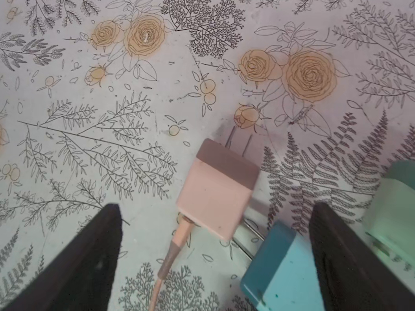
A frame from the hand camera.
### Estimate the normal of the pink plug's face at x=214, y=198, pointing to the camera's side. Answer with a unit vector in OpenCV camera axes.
[-0.23, 0.03, -0.97]

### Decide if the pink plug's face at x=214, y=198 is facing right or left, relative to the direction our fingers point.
left

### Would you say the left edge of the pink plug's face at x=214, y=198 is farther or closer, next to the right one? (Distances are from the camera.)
farther

